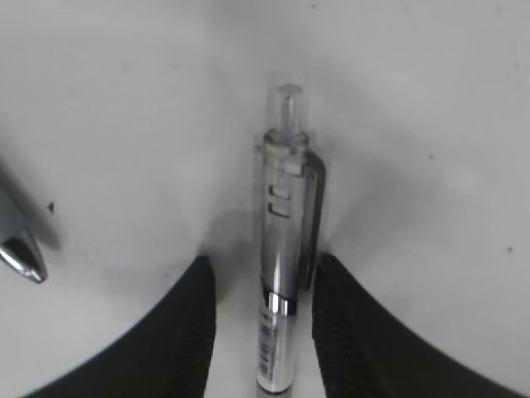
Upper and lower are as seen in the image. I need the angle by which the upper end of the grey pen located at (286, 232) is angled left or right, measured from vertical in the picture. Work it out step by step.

Ends: upper (297, 85); lower (274, 395)
Result: 4 degrees right

